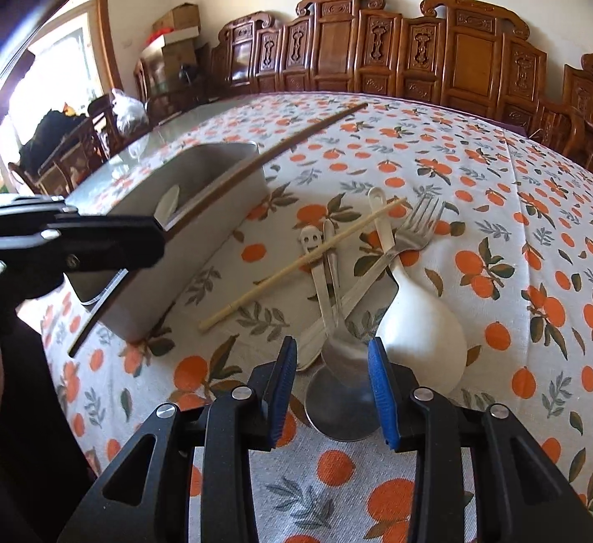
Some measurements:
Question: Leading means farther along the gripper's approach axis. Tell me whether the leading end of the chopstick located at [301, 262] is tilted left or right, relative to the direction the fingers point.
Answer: Right

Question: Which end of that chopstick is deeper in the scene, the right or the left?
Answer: Right

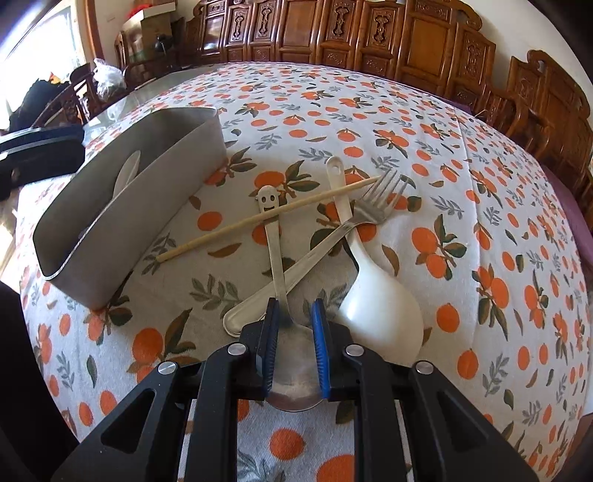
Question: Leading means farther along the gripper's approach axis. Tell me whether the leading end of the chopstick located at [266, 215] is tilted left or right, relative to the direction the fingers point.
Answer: Right

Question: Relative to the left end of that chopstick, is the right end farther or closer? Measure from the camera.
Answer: Farther

